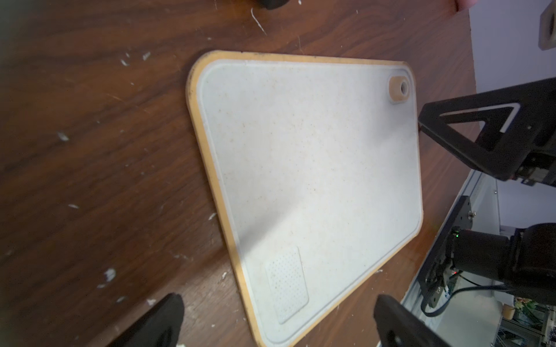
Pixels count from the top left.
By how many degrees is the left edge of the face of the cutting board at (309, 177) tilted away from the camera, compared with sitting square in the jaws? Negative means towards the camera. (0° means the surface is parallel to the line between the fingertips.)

-33

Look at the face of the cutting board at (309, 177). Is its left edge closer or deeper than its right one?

Closer

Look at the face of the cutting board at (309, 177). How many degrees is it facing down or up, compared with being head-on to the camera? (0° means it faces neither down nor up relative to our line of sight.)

2 degrees down

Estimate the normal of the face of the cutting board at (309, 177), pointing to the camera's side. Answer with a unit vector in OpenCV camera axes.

x=0.54, y=0.01, z=-0.84

